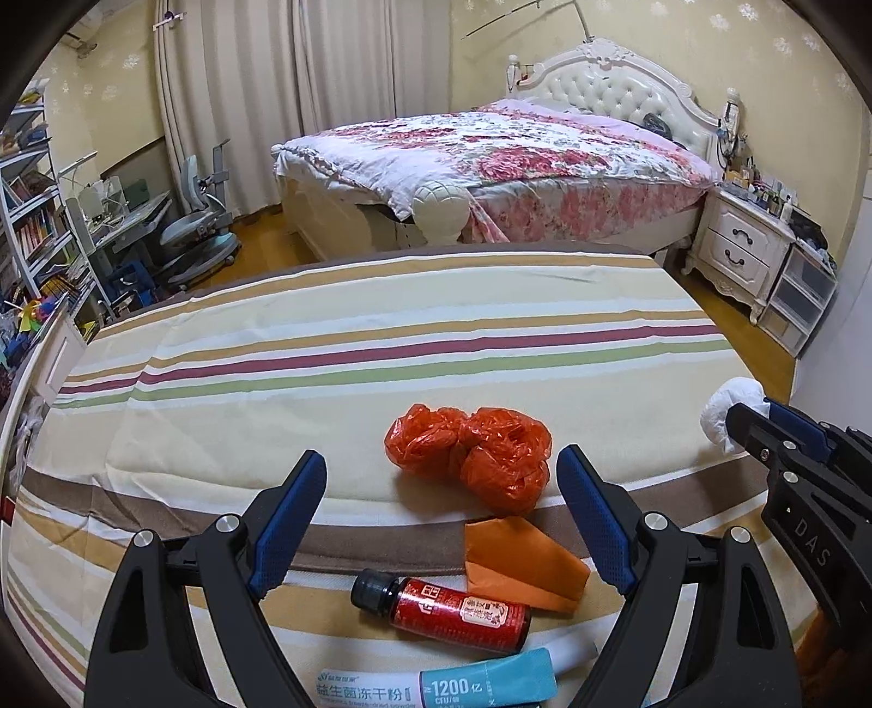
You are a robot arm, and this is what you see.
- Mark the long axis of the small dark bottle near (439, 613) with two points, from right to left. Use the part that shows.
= (527, 633) and (354, 582)
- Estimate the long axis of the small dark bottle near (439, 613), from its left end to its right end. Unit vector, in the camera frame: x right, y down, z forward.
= x=0.94, y=0.15, z=-0.31
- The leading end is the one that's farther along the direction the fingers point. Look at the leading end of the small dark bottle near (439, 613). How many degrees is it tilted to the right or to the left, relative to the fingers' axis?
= 70° to the left
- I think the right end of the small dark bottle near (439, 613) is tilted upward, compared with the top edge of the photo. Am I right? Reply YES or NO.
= NO
